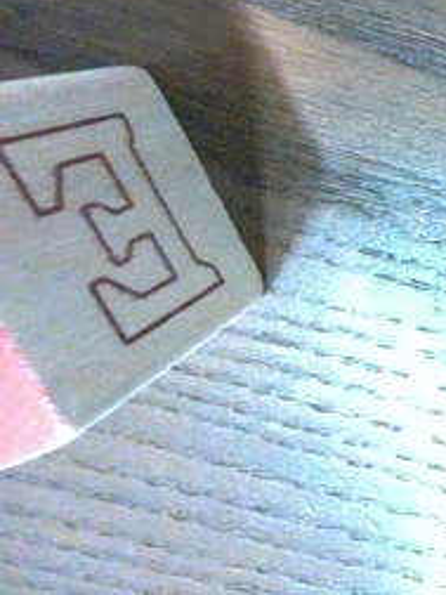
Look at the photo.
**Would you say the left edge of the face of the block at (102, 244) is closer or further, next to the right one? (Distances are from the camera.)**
closer

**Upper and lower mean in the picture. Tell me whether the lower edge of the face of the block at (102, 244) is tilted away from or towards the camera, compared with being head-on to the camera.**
towards

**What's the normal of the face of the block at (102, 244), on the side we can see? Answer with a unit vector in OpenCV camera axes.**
(0.75, -0.28, -0.60)

